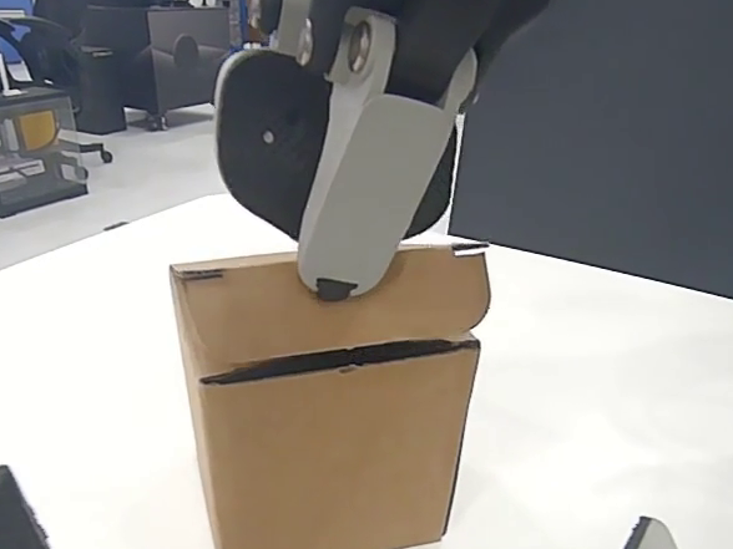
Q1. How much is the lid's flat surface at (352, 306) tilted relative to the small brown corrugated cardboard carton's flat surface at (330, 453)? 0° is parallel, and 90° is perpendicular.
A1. 11 degrees

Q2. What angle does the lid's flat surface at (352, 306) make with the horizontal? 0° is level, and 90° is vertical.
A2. 76 degrees

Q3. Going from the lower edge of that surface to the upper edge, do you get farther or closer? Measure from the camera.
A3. closer

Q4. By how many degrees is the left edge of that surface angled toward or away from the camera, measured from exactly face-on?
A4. toward the camera by 18 degrees

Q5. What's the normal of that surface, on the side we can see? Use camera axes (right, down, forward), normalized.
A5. (0.32, 0.11, -0.94)

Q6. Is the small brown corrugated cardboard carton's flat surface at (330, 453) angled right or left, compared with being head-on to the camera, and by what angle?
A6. right by 18 degrees

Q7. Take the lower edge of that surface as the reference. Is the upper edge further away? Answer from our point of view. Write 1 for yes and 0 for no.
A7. 0

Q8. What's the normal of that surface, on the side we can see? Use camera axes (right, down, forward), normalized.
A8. (0.31, 0.31, -0.90)

